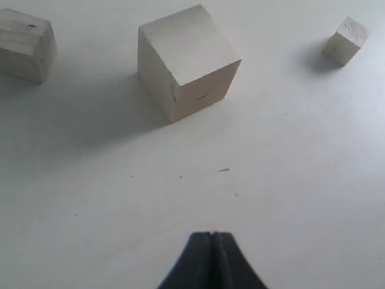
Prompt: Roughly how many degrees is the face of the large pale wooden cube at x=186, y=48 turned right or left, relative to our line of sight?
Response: right by 11 degrees

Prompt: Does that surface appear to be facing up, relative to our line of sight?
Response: yep

